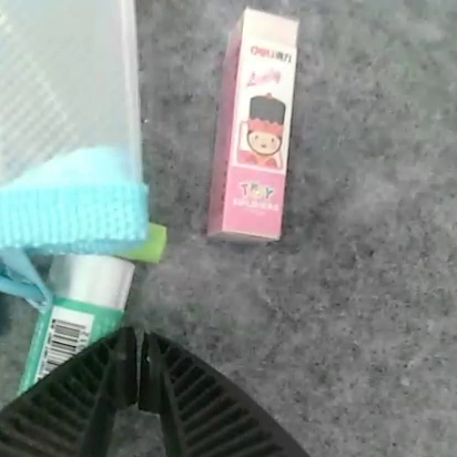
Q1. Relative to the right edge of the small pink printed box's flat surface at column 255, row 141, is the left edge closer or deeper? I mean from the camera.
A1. Closer

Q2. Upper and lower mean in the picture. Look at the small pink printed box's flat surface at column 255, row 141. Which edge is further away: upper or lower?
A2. Upper

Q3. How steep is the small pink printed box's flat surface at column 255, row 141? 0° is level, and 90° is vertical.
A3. 1 degree

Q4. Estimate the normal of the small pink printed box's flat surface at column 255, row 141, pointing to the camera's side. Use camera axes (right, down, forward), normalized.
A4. [0.31, -0.11, -0.94]

